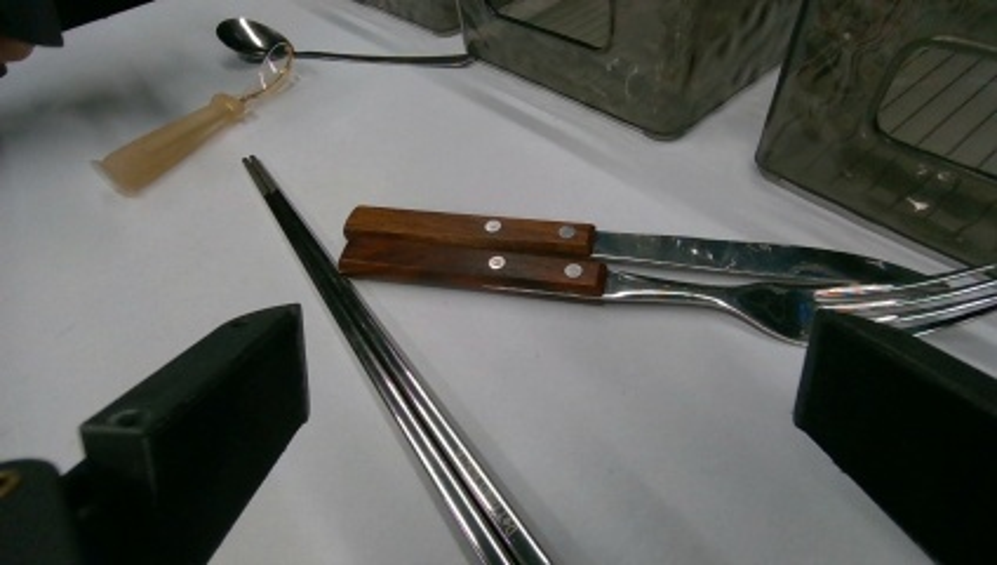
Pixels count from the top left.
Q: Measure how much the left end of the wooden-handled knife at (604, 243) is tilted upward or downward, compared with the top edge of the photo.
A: 6° upward.
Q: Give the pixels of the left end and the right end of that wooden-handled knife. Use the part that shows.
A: (345, 216) and (923, 277)
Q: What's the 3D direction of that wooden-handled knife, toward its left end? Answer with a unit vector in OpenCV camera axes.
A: (-0.97, -0.12, 0.22)
